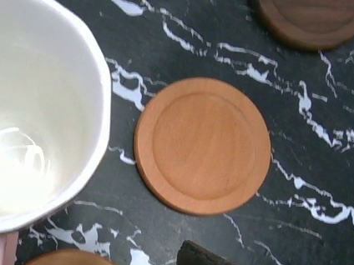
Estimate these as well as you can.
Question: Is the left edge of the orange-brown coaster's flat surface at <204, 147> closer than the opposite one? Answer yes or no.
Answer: yes

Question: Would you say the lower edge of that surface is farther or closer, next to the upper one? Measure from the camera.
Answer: closer

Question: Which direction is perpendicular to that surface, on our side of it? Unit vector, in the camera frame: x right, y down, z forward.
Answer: [0.35, -0.27, -0.90]

